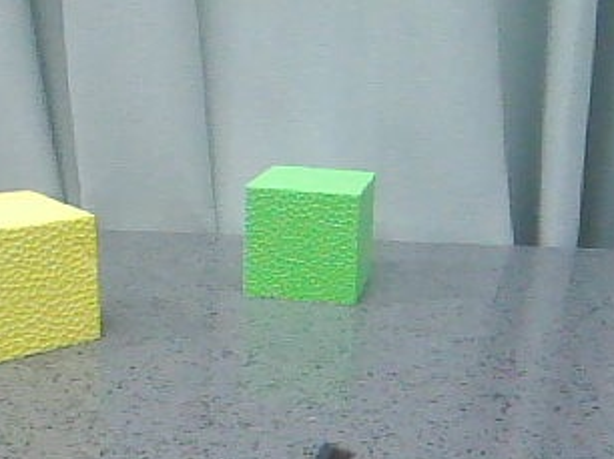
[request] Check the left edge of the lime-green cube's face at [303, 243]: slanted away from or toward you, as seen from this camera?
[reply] Away.
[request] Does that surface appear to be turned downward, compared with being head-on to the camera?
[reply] Yes.
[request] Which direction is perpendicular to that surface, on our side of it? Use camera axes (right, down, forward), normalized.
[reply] [-0.20, 0.30, -0.93]
